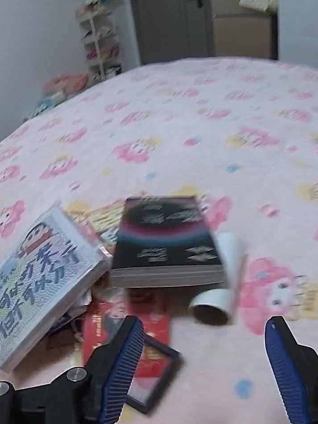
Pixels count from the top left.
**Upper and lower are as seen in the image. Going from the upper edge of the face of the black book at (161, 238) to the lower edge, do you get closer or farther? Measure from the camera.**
closer

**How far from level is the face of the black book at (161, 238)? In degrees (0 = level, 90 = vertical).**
20 deg

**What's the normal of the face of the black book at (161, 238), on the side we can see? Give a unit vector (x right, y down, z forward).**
[-0.03, -0.92, -0.39]

